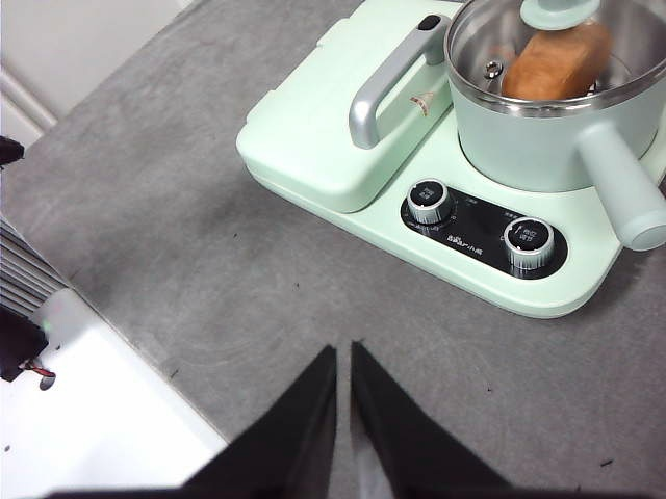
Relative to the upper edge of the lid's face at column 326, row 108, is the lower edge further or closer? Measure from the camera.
closer
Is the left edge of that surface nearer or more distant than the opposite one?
more distant
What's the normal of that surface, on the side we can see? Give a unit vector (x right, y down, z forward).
[-0.33, -0.51, -0.79]
